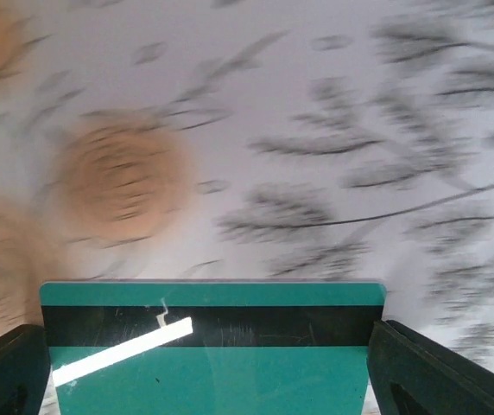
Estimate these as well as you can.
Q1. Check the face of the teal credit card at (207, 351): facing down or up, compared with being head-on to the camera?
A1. Down

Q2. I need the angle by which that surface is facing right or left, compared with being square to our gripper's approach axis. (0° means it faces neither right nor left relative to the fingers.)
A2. 2° right

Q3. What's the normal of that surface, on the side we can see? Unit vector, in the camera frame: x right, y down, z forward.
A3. x=0.11, y=0.31, z=-0.94

